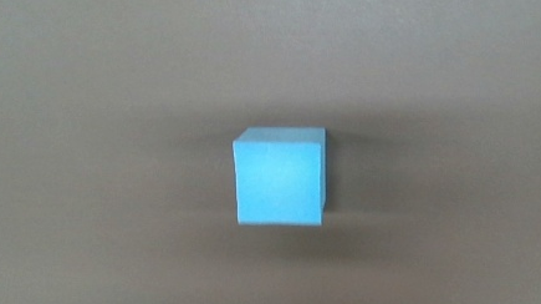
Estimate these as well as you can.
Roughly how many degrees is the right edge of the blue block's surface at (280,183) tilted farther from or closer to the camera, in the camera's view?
Closer to the camera by 8°

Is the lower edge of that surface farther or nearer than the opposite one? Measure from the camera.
Farther

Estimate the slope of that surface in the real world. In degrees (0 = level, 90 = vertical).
2°

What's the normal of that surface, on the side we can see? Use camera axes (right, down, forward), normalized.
x=-0.15, y=0.19, z=-0.97

